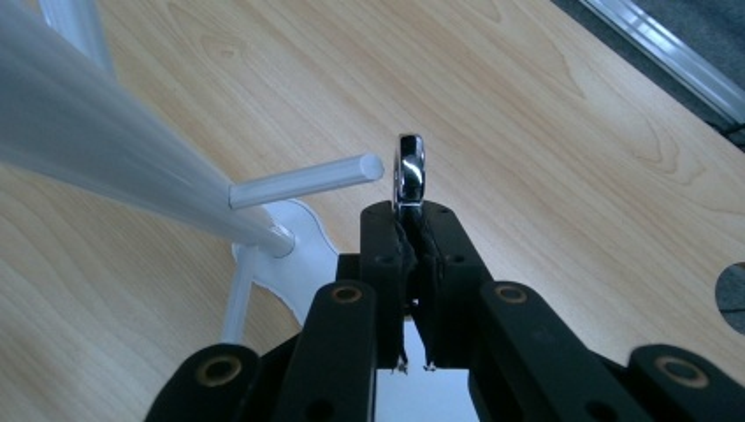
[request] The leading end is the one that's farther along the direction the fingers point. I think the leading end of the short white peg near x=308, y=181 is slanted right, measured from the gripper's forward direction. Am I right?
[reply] no
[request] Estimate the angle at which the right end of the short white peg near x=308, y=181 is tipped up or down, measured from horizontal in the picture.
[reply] 12 degrees up
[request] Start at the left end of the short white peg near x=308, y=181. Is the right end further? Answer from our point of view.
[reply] no
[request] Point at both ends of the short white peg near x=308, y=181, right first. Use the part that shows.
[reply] x=382, y=165 and x=229, y=199
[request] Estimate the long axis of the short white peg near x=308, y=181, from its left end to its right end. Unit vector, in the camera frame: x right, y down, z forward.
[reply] x=0.86, y=-0.13, z=-0.48
